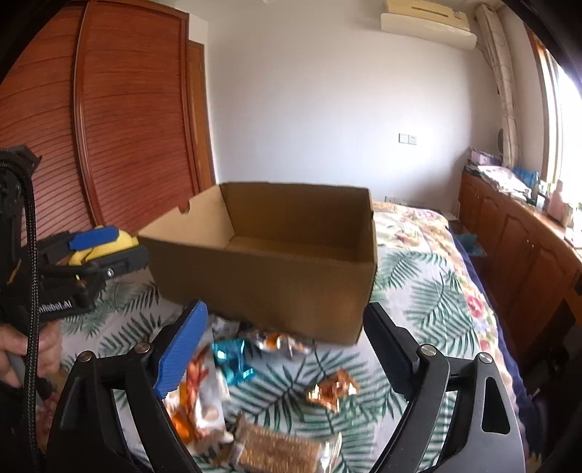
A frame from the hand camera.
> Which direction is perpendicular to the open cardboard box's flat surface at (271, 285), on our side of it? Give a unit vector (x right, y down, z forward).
(-0.27, 0.50, -0.82)
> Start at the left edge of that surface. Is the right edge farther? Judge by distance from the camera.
nope
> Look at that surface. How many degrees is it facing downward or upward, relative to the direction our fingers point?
18° downward
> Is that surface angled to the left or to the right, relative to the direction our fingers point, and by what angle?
18° to the left
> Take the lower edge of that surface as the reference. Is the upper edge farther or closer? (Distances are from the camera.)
closer
